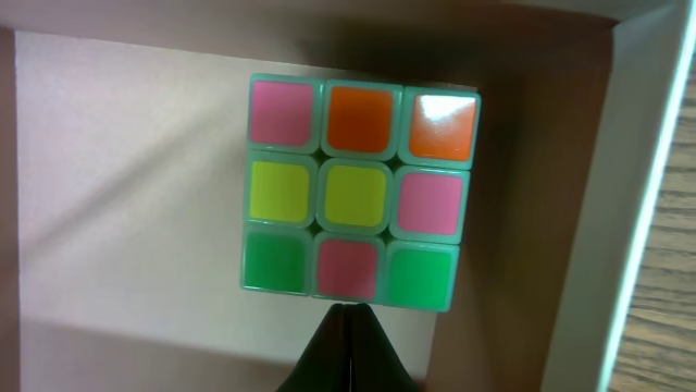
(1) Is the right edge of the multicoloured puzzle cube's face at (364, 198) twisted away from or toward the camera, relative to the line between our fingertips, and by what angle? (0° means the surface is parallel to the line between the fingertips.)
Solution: 2 degrees toward
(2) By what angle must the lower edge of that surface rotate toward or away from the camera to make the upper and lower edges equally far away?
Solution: turn it 9 degrees toward the camera
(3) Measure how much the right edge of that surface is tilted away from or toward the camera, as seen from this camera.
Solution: 0 degrees
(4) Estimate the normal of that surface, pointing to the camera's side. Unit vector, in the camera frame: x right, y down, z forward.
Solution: x=-0.04, y=0.15, z=-0.99
